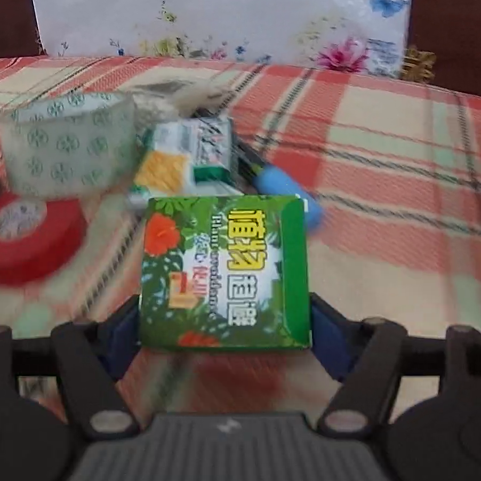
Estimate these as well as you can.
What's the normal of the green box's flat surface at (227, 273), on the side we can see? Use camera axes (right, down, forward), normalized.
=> x=-0.03, y=-0.33, z=-0.94
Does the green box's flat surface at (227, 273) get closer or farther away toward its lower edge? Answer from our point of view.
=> closer
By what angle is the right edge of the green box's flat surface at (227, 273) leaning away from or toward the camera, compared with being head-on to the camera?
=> 4° toward
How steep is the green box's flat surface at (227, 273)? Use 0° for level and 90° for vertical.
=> 25°
